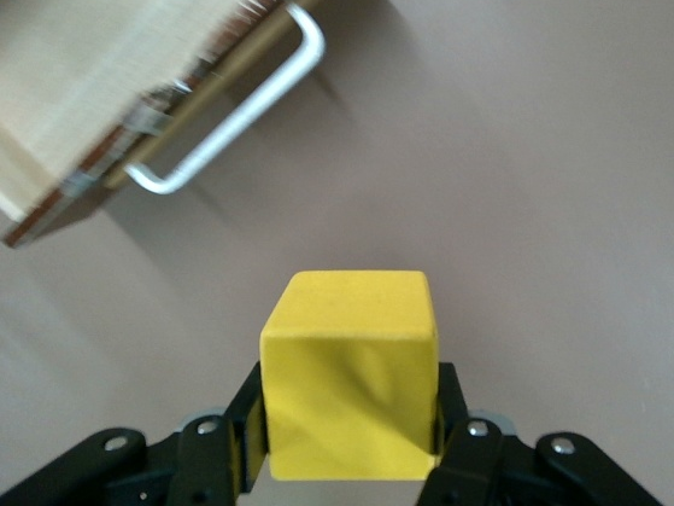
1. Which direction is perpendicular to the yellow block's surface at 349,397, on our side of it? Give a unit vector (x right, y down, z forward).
(-0.09, 0.27, -0.96)
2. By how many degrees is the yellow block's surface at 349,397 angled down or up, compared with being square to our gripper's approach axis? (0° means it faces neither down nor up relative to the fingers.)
down by 5°
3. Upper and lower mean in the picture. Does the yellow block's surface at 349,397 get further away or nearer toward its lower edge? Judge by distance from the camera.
further away
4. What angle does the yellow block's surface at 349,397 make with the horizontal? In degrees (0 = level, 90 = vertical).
5°
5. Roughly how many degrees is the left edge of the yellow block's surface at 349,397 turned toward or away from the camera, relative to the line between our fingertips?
0°
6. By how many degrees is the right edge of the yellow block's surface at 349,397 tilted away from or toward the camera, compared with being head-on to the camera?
toward the camera by 4°
